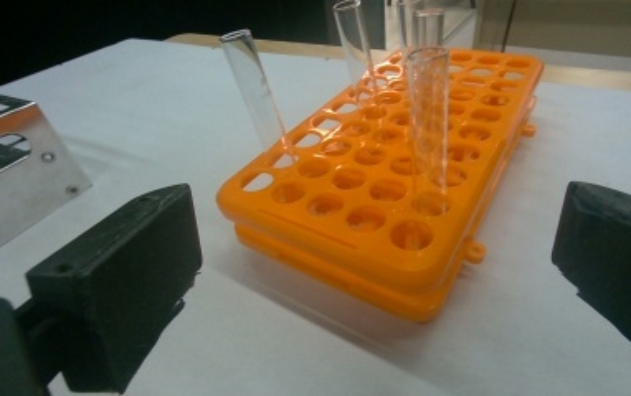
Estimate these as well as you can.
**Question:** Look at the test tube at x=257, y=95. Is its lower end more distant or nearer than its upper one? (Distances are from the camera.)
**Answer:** more distant

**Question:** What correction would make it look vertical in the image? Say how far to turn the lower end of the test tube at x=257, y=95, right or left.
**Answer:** turn it left by 20 degrees

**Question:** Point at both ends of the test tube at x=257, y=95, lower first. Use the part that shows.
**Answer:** x=279, y=153 and x=233, y=31

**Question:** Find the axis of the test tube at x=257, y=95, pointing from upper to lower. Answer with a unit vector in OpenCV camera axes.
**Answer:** (0.25, 0.77, 0.59)

